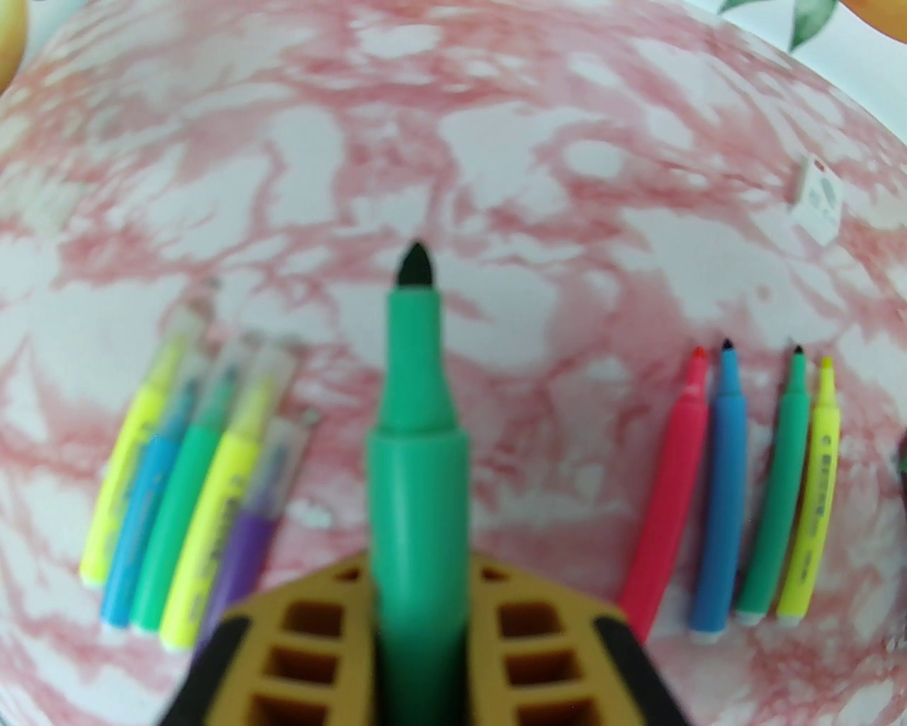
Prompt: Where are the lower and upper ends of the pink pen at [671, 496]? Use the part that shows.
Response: [624, 637] and [699, 346]

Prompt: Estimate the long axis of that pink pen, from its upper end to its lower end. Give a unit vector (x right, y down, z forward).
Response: (-0.31, 0.91, -0.28)

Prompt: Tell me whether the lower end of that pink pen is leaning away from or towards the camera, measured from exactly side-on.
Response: Towards.

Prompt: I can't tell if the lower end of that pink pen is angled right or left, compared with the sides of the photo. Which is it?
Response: Left.

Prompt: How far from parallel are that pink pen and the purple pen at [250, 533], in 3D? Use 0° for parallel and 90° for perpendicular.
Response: 3°.

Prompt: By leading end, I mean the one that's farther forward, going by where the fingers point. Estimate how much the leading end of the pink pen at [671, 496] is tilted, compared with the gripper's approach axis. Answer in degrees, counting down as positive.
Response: -44

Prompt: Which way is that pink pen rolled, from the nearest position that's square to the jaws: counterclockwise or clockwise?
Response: Clockwise.

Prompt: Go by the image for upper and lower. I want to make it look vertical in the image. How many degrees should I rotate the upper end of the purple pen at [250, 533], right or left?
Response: Turn it left by 22°.

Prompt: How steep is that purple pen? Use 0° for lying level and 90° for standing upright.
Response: 3°.

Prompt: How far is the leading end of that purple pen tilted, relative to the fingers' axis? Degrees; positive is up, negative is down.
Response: 43

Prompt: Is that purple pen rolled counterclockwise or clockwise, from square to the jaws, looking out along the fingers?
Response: Clockwise.

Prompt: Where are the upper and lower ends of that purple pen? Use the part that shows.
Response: [305, 405] and [203, 656]

